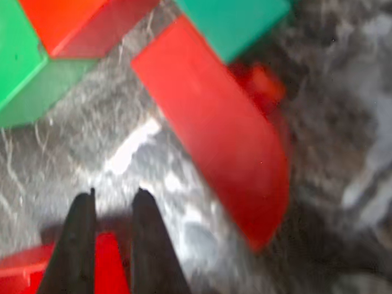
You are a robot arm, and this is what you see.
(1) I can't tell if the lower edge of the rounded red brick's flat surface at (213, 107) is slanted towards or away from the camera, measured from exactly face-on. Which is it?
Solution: Away.
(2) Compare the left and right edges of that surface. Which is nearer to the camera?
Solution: Right.
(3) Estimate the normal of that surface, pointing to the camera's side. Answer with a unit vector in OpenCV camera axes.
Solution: x=-0.28, y=0.22, z=-0.93
